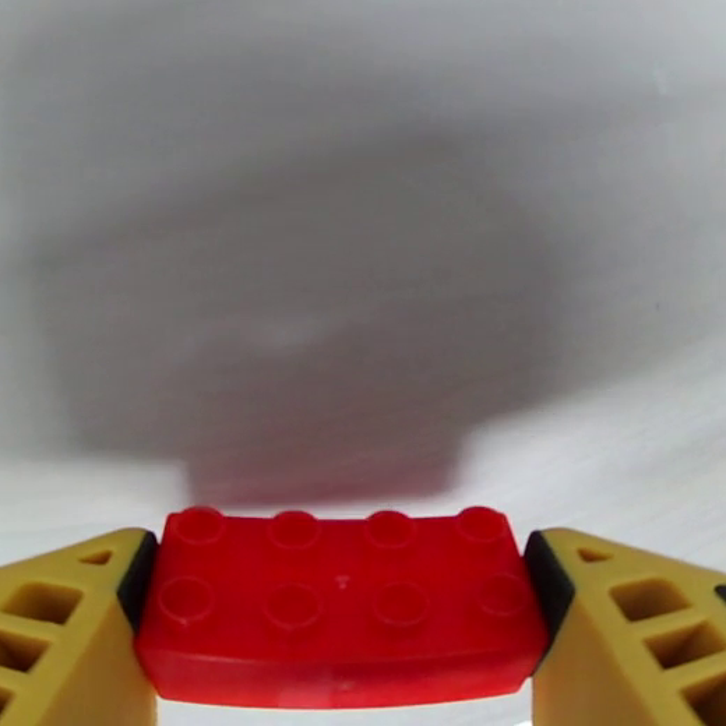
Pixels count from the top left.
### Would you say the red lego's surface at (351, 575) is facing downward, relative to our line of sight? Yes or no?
no

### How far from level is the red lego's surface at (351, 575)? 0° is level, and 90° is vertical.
78°

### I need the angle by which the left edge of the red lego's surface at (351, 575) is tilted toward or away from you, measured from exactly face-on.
toward me by 4°

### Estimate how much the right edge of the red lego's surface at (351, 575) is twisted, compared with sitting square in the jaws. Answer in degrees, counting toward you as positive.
-2

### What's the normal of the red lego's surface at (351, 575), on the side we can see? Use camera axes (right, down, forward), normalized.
(0.07, -0.74, -0.66)

